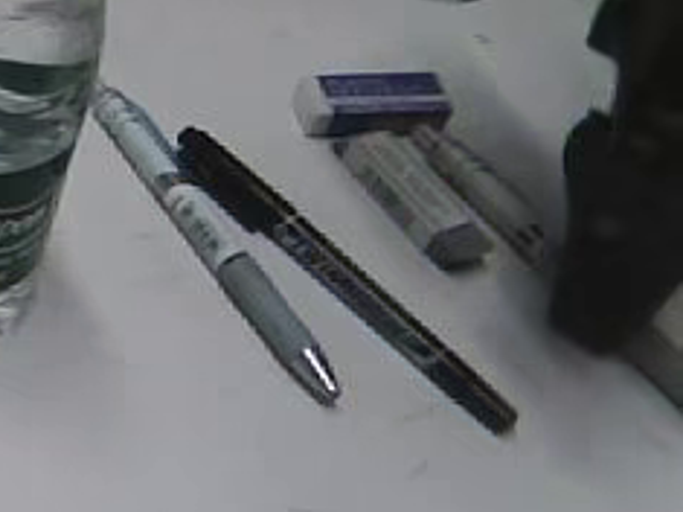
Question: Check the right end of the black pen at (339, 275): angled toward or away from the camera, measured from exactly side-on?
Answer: Toward

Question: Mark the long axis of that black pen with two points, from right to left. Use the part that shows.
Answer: (512, 427) and (178, 135)

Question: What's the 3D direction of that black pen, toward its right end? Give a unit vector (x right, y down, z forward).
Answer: x=0.70, y=0.67, z=-0.24

